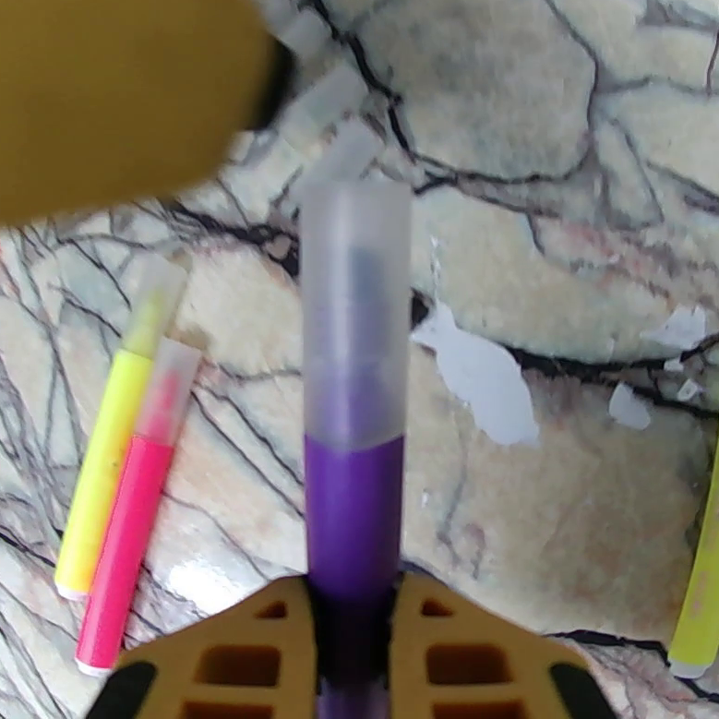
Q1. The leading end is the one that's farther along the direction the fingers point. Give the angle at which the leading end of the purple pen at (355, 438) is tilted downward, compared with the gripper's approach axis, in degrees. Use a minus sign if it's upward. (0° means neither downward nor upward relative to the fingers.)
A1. -64

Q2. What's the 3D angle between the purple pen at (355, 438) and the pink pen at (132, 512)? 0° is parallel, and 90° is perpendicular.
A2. 23 deg

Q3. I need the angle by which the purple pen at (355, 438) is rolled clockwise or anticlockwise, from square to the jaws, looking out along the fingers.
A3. Clockwise by 2 deg

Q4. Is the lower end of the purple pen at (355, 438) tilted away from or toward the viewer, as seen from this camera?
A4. Away from the viewer

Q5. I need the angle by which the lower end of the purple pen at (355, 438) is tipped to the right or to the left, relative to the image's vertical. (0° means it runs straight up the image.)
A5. To the left by 2 deg

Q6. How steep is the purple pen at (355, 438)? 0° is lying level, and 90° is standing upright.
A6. 21 deg

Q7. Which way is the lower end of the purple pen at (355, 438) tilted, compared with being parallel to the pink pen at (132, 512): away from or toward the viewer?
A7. Away from the viewer

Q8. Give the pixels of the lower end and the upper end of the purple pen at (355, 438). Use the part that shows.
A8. (347, 686) and (363, 180)

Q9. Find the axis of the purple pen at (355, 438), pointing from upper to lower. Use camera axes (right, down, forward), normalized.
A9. (-0.03, 0.98, 0.20)

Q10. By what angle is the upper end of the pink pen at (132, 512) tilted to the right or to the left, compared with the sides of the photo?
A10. To the right by 16 deg

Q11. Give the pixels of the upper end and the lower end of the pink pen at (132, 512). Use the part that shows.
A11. (185, 344) and (91, 675)

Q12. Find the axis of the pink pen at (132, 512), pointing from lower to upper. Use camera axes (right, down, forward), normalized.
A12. (0.29, -0.95, 0.11)

